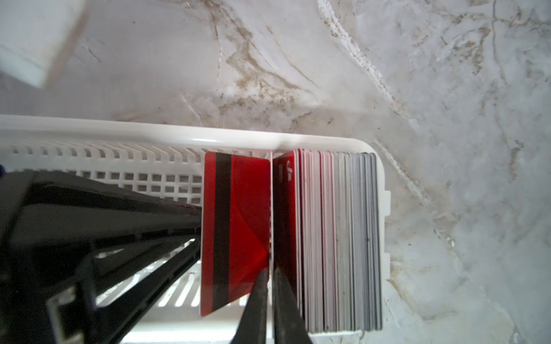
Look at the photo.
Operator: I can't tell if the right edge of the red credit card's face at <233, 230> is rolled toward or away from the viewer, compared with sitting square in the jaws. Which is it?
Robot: away from the viewer
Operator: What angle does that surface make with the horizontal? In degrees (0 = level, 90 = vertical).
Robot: 17°
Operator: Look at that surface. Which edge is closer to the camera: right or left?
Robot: the left edge
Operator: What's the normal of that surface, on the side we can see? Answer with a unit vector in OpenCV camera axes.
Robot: [0.40, -0.06, -0.91]
